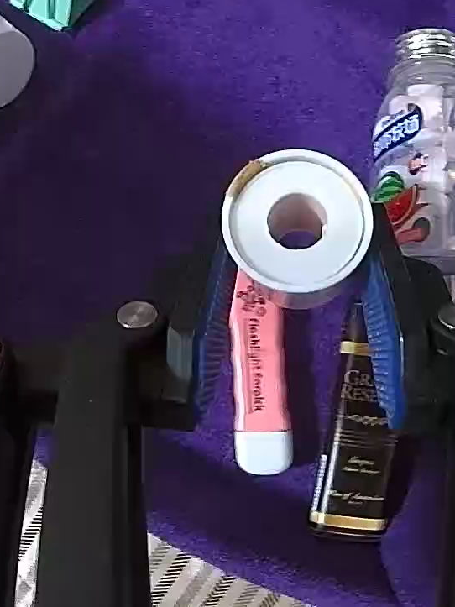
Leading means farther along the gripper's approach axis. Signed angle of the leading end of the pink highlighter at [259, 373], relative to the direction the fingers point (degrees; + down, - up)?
-44
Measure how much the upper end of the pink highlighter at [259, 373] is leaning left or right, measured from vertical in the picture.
Left by 4°
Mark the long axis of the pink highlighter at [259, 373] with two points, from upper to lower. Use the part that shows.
[253, 271] and [267, 474]
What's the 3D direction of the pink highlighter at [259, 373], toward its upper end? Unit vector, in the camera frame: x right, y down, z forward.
x=-0.03, y=-0.99, z=0.13
